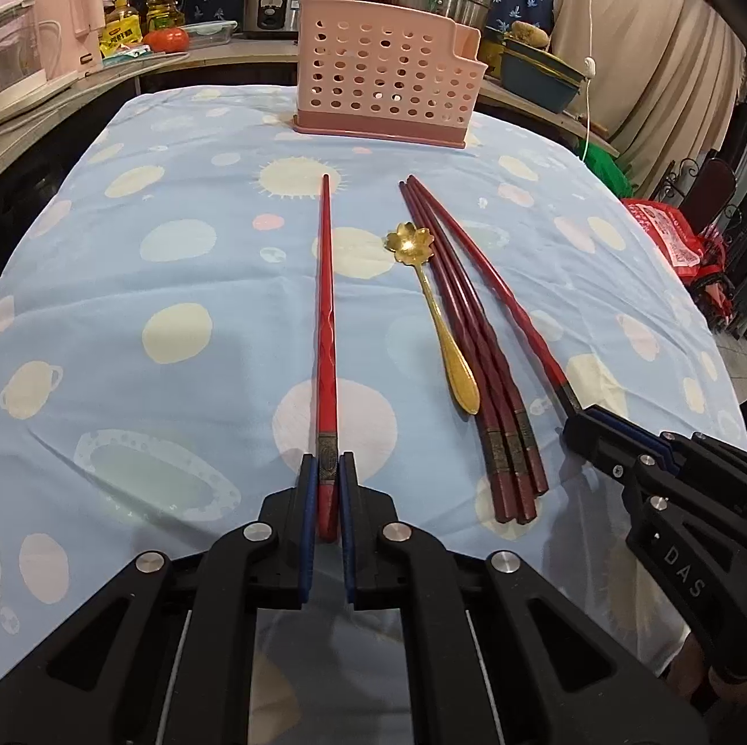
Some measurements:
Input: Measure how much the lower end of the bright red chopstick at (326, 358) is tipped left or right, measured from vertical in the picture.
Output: 0 degrees
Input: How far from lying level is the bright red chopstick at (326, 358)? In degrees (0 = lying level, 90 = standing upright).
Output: 1 degree
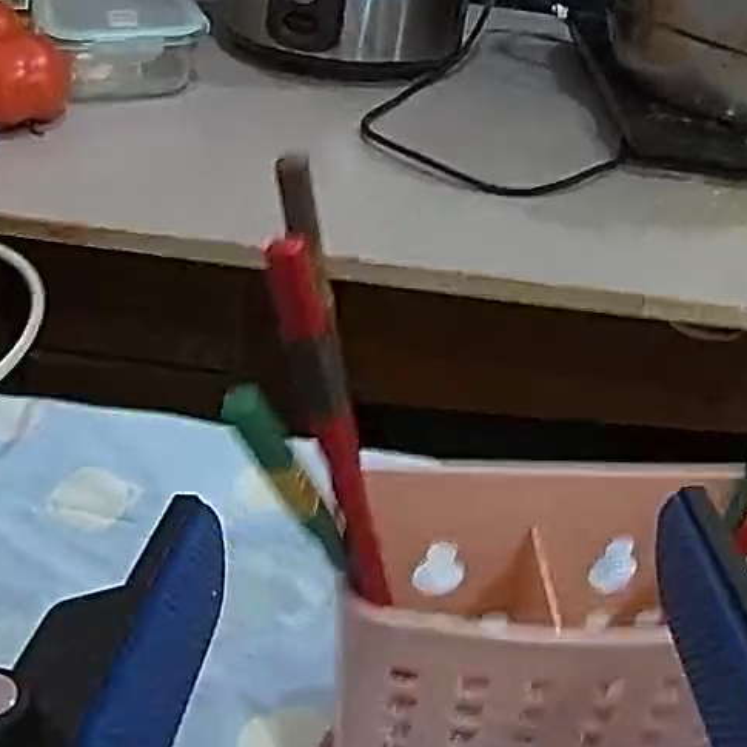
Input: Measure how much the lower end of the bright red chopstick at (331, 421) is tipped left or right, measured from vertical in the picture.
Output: 15 degrees right
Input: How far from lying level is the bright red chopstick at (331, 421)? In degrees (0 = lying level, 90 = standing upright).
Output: 75 degrees
